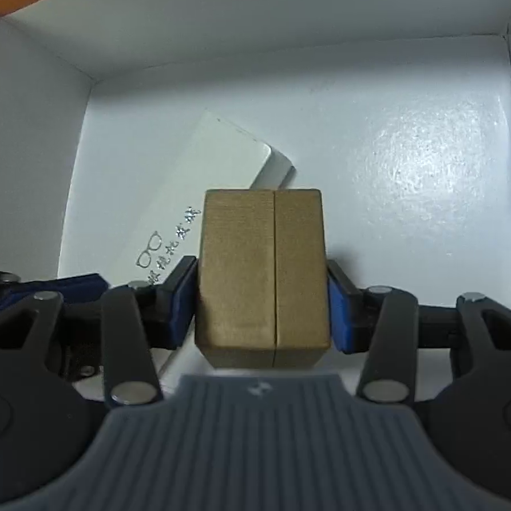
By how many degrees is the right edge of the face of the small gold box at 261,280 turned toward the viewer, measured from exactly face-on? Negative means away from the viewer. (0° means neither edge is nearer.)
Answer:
2
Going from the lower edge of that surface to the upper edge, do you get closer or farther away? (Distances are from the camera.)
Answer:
Farther away
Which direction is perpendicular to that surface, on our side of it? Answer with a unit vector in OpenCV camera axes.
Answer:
[-0.06, -0.28, -0.96]
